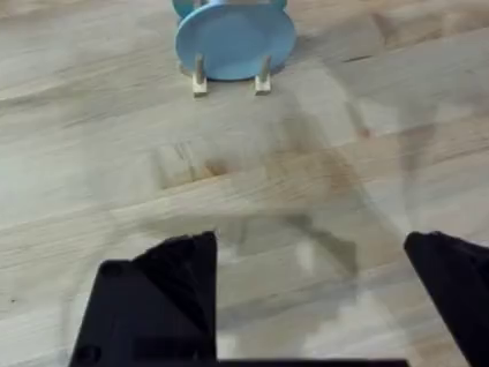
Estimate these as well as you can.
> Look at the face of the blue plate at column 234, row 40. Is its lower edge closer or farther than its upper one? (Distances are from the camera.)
farther
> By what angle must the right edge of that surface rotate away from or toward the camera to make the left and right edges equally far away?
turn it toward the camera by 5 deg
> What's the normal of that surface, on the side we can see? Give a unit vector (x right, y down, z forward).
(0.06, 0.94, -0.33)
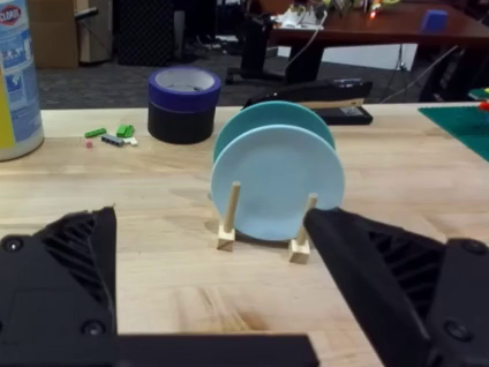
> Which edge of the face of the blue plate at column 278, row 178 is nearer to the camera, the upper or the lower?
the upper edge
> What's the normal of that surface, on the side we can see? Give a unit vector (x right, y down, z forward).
(0.07, 0.42, -0.91)
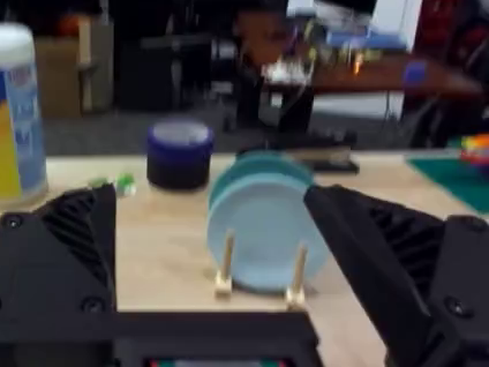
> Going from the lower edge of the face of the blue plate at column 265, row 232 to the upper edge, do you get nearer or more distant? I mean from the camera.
nearer
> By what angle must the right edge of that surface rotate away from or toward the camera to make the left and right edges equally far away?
turn it toward the camera by 8 deg
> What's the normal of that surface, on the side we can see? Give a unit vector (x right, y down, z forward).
(0.09, 0.31, -0.95)
